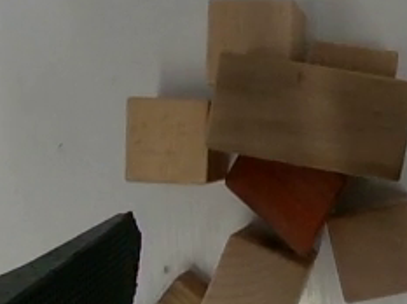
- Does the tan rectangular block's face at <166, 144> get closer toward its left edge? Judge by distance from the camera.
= no
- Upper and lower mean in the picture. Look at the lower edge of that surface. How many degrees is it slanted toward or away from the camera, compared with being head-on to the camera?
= 1 degree toward
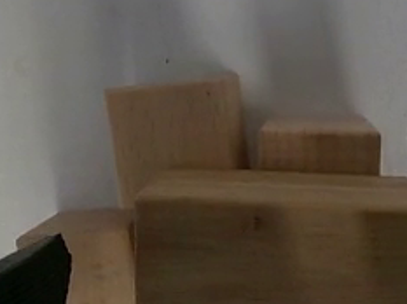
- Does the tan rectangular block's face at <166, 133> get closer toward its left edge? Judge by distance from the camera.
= no
